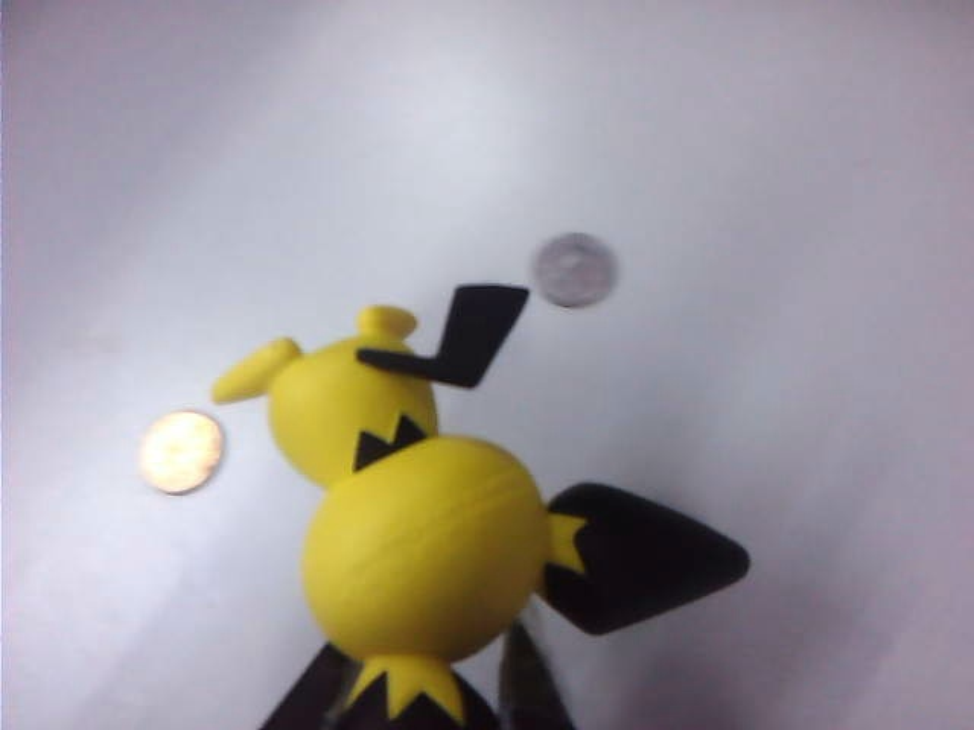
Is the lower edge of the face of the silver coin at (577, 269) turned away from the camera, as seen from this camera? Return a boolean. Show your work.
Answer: Normal (right, down, forward): (-0.21, -0.34, -0.92)
Result: false
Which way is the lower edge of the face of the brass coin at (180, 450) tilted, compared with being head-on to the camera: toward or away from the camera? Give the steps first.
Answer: Normal (right, down, forward): (-0.24, -0.34, -0.91)
Result: toward the camera
